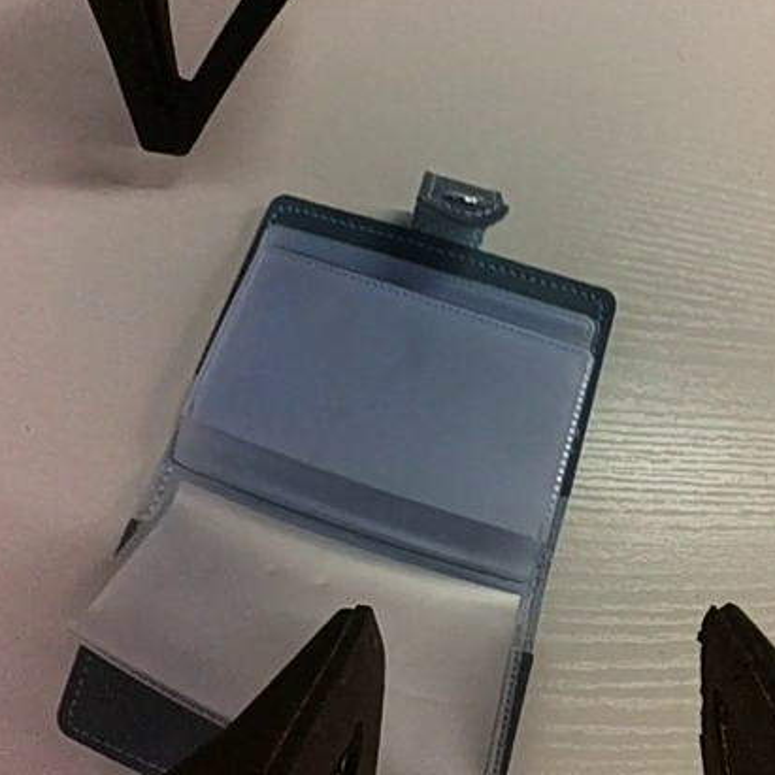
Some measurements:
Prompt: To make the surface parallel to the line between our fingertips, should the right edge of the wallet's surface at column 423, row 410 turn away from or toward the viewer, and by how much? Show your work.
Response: Normal (right, down, forward): x=-0.06, y=-0.22, z=-0.97
Line between the fingertips: x=0.97, y=0.01, z=-0.24
Result: Turn it 10 degrees toward the viewer

